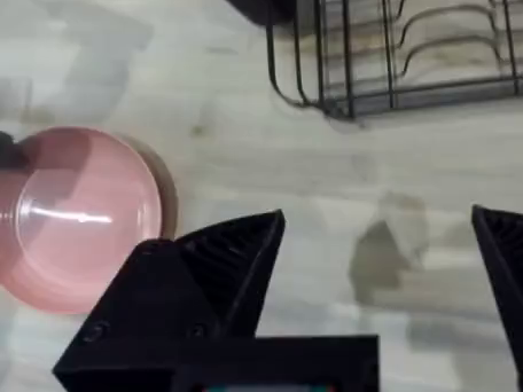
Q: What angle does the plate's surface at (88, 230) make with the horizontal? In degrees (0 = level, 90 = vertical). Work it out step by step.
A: Normal (right, down, forward): [-0.38, -0.08, -0.92]
Up: [-0.39, -0.09, -0.92]
Result: 1 deg
